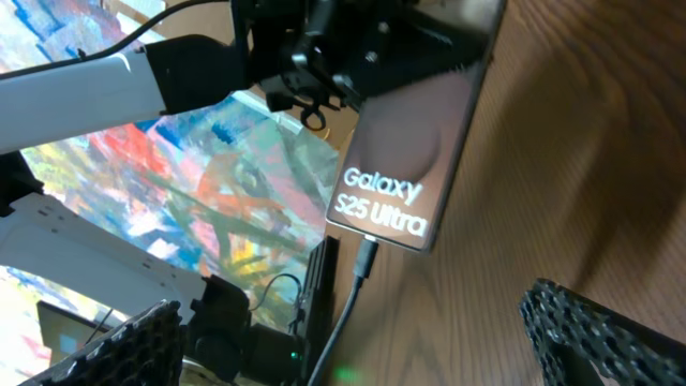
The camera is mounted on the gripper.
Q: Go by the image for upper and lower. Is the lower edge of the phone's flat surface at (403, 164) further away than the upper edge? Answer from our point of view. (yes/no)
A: No
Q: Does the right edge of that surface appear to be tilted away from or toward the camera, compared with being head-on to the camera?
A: Toward
